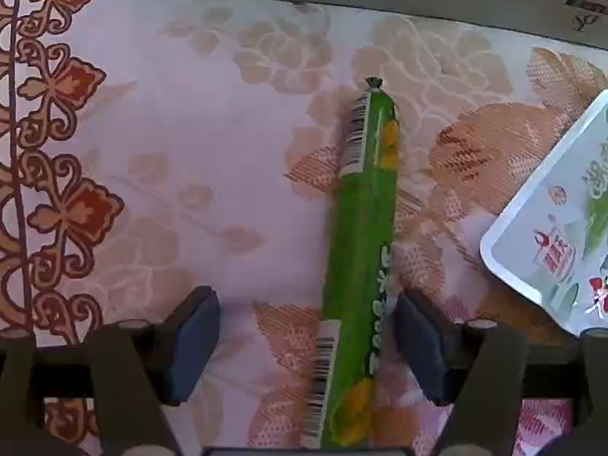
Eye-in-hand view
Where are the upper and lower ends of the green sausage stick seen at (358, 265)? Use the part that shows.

(377, 78) and (333, 450)

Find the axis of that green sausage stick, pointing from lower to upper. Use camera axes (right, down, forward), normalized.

x=0.14, y=-0.94, z=0.30

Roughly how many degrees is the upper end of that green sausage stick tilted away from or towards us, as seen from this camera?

Away by 16 deg

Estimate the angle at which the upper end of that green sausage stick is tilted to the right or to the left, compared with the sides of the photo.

Right by 7 deg

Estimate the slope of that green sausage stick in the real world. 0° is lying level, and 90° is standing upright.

1 deg

